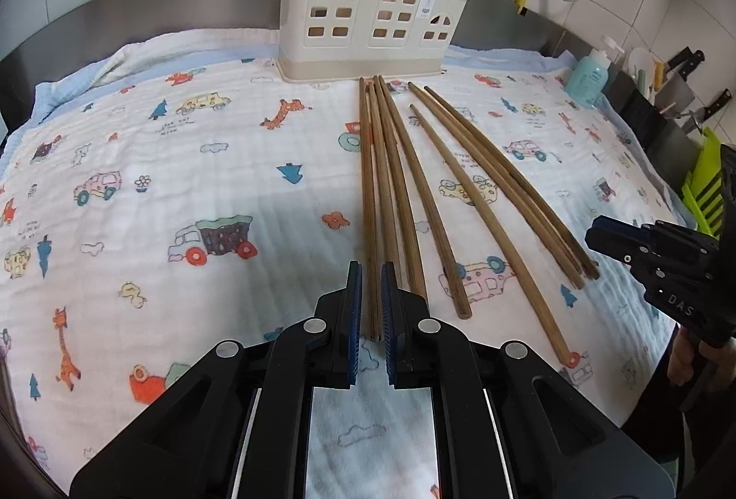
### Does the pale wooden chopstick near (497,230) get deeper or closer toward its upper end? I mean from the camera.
Deeper

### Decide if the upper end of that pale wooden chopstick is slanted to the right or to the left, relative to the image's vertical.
Left

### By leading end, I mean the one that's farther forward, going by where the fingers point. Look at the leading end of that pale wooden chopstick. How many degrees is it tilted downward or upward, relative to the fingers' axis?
40° up

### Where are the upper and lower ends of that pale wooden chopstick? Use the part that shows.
(410,105) and (566,363)

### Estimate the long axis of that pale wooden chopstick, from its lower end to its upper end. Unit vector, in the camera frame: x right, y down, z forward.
[-0.35, -0.86, 0.38]

